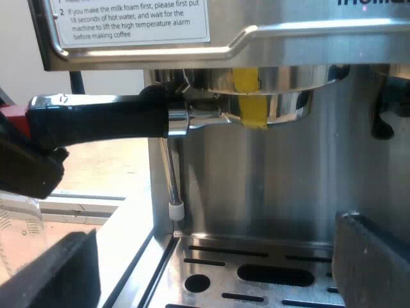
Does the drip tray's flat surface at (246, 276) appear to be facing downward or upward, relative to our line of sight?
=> Up
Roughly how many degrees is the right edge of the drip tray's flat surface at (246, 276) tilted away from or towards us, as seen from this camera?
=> 1 deg towards
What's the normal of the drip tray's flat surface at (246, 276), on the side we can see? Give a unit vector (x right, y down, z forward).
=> [-0.06, -0.91, -0.40]
